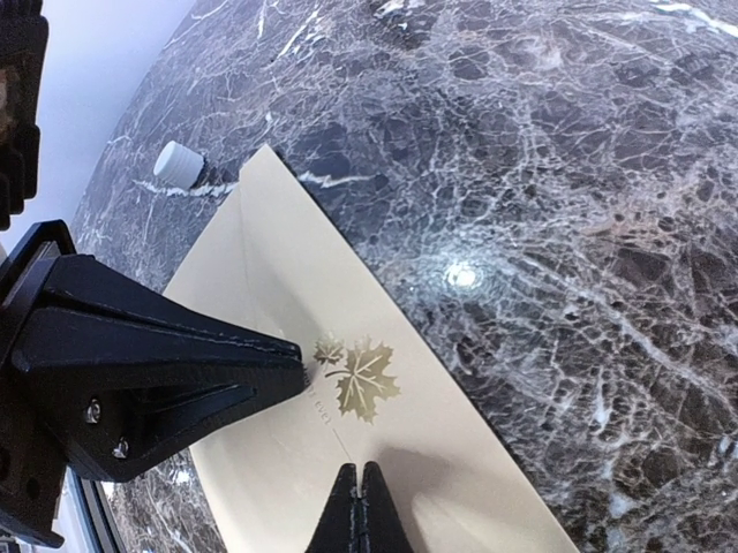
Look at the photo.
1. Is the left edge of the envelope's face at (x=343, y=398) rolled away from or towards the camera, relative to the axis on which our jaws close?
away from the camera
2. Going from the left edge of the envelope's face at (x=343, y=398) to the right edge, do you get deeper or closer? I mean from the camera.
closer
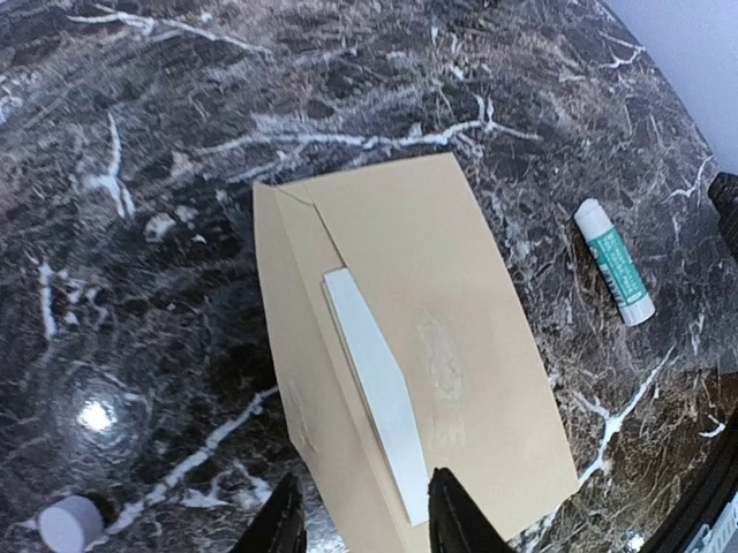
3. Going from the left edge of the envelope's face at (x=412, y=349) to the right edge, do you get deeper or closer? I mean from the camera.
deeper
